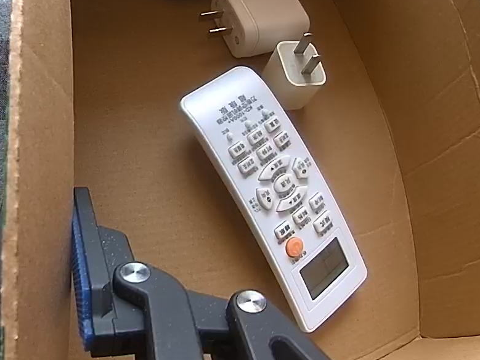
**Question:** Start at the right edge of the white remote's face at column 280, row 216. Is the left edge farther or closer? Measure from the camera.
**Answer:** closer

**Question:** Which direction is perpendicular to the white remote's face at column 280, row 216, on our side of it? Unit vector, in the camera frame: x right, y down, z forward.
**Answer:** x=0.40, y=-0.17, z=-0.90

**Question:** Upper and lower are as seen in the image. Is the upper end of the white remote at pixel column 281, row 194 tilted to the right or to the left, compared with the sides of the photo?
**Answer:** left

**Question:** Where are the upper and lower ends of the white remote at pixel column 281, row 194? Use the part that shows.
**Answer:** column 209, row 78 and column 338, row 315

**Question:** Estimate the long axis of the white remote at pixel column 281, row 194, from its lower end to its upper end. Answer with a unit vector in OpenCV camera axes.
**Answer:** x=-0.53, y=-0.85, z=-0.07

